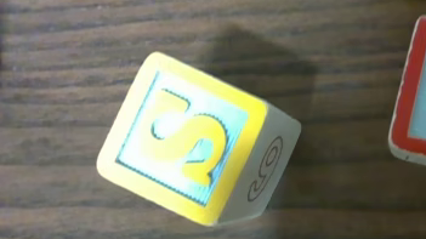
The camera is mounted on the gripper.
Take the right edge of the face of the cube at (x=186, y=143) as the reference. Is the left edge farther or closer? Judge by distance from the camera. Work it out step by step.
Normal (right, down, forward): x=-0.42, y=-0.14, z=-0.90
Result: Farther.
